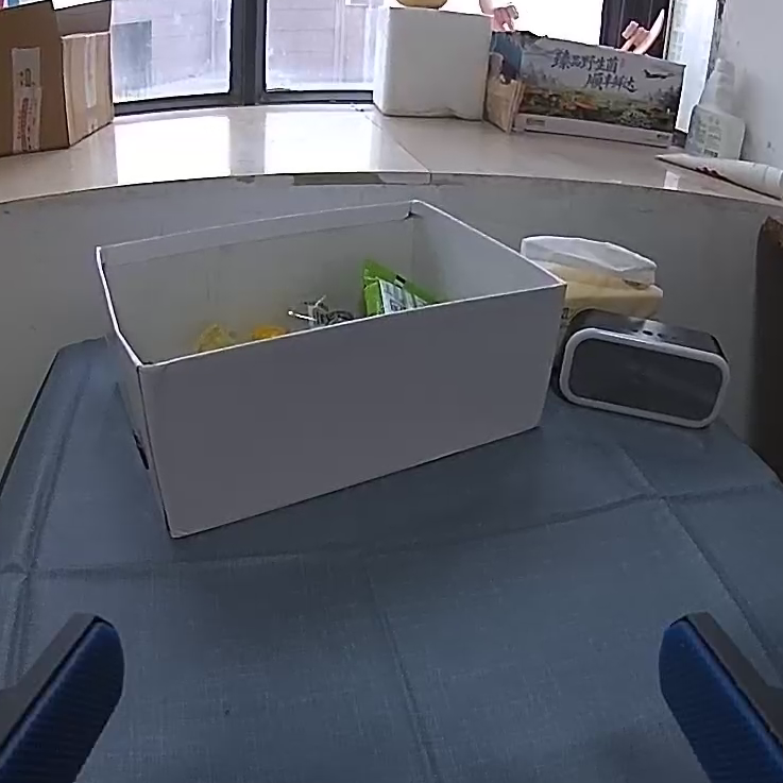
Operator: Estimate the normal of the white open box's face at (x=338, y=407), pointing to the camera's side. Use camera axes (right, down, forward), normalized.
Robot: [0.49, 0.49, -0.72]
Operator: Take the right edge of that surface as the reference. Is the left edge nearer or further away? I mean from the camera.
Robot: nearer
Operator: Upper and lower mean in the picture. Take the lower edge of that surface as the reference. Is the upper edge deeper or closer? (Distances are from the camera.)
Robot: closer
